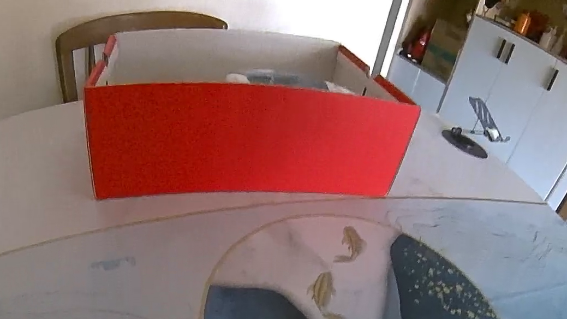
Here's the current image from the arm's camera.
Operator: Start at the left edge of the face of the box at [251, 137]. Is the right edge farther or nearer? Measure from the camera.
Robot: farther
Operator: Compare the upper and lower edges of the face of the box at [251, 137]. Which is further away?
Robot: the lower edge
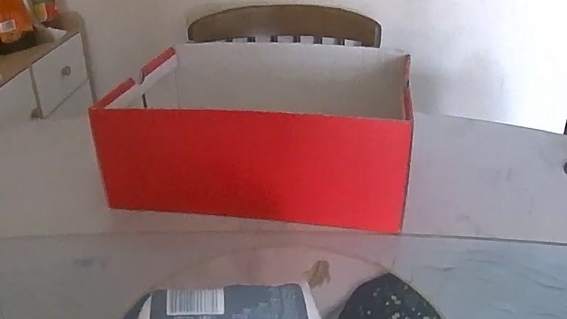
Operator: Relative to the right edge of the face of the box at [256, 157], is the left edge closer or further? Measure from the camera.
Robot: further
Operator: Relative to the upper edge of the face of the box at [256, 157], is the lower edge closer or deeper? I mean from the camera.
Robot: deeper
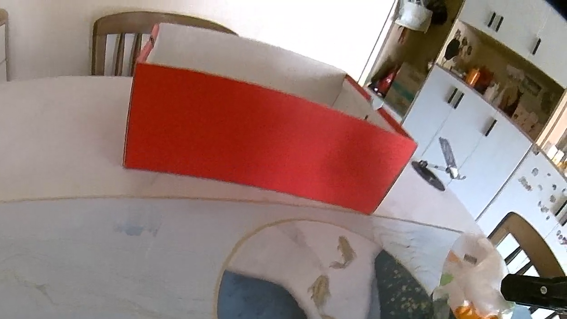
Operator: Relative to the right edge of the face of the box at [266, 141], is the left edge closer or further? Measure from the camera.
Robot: closer
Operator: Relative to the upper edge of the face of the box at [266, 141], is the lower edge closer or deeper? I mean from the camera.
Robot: deeper
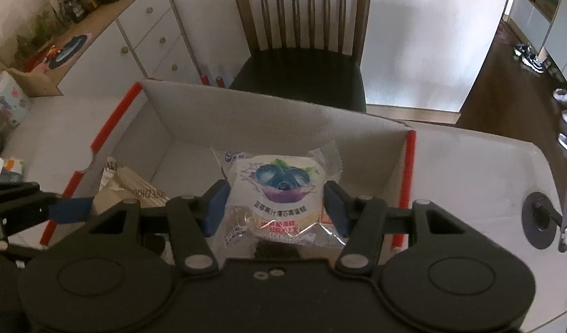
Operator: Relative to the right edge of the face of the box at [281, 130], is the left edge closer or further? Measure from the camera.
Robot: further
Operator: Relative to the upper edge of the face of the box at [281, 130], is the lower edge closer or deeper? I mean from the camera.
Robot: deeper
